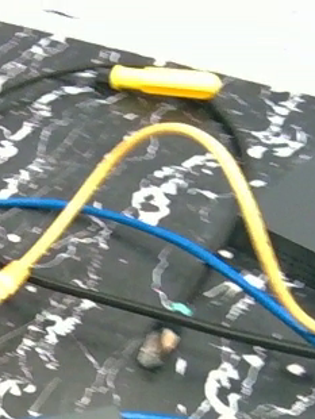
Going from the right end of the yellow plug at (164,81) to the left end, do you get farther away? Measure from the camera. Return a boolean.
true
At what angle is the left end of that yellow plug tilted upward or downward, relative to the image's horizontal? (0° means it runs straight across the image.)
up by 6°
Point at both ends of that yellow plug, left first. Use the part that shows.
(109,75) and (221,87)
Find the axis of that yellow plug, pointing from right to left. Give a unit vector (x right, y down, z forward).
x=-0.96, y=-0.23, z=0.15
